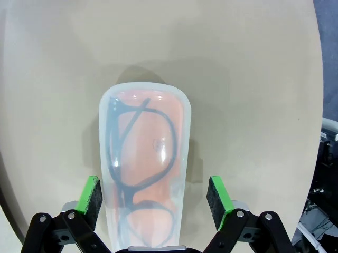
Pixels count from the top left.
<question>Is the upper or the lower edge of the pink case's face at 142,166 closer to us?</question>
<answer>the upper edge</answer>
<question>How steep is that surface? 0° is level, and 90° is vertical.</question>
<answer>5°</answer>
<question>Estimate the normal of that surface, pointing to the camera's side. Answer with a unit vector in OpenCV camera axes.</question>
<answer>[0.11, 0.13, -0.99]</answer>
